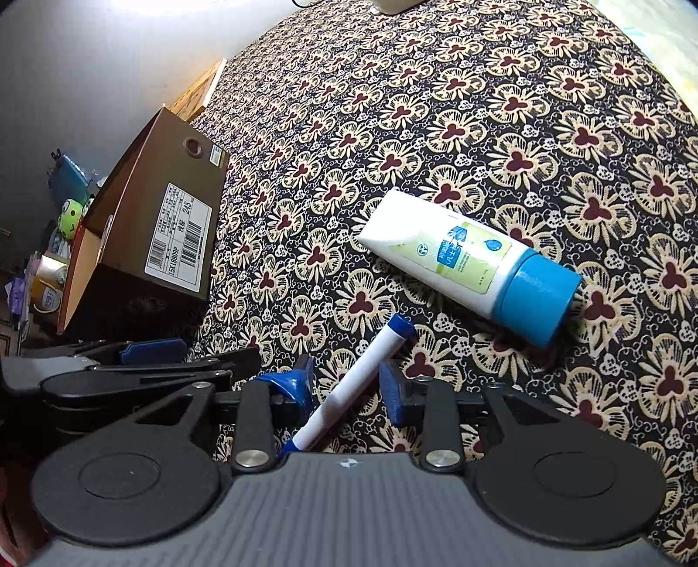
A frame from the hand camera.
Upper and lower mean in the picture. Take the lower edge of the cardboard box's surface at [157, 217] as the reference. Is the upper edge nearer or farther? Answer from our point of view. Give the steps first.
Normal (right, down, forward): x=0.84, y=-0.26, z=-0.47
Result: Farther.

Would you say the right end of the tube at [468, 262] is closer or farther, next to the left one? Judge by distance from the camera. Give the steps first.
Ends: right [563, 317]; left [369, 211]
Axis, left to right (right, down, forward): x=0.63, y=0.46, z=-0.63
Result: Closer.

